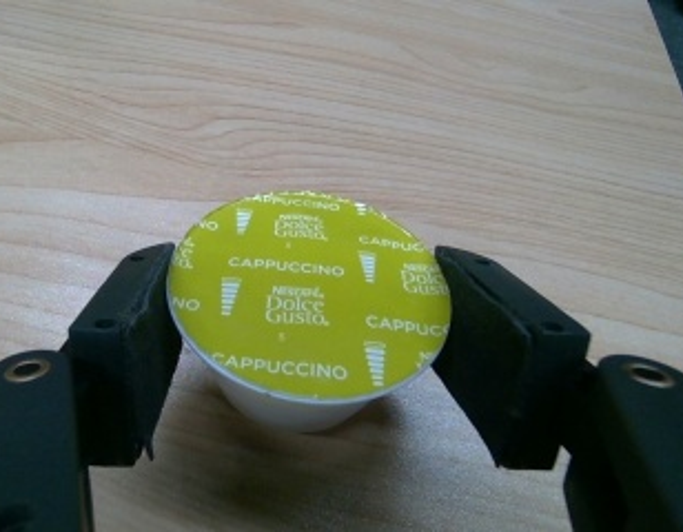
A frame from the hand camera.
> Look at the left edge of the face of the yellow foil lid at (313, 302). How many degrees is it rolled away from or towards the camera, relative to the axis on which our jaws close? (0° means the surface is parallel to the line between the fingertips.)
Towards the camera by 4 degrees.
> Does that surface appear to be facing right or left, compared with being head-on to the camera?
Right.
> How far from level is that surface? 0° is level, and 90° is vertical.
10 degrees.
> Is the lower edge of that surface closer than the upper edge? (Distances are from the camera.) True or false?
True.
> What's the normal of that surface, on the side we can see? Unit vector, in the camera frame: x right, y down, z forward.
[0.19, -0.69, -0.70]
